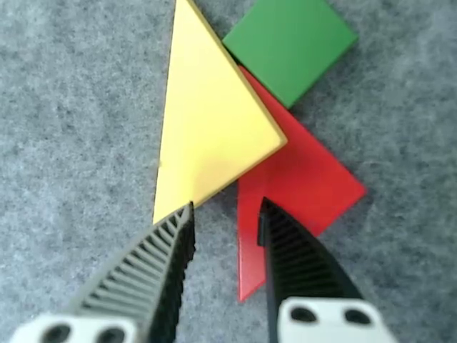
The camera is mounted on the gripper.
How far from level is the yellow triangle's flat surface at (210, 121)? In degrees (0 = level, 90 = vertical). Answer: 16°
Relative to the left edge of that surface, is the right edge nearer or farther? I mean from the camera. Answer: nearer
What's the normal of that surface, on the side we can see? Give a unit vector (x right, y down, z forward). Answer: [-0.39, 0.13, -0.91]
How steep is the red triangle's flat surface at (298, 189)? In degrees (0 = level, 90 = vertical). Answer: 2°
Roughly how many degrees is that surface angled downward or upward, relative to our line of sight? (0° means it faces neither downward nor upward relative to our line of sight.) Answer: downward by 13°
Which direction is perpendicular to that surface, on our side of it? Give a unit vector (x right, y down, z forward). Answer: [-0.13, 0.16, -0.98]
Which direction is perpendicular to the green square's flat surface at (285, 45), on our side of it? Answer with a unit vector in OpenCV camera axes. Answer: [-0.08, 0.15, -0.99]
